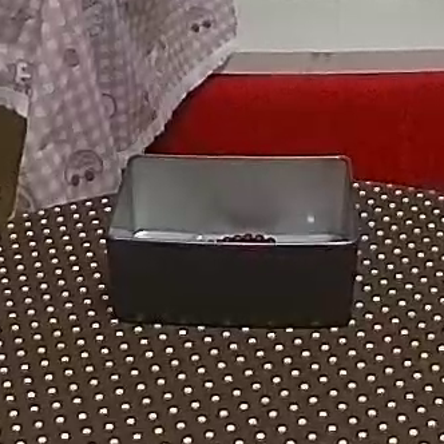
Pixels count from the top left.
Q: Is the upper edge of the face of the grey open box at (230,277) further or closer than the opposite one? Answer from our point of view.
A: closer
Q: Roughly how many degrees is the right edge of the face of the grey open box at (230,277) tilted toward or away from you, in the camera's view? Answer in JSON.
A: {"direction": "toward", "degrees": 4}
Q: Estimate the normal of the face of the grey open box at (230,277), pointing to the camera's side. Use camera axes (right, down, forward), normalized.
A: x=-0.06, y=0.60, z=-0.80
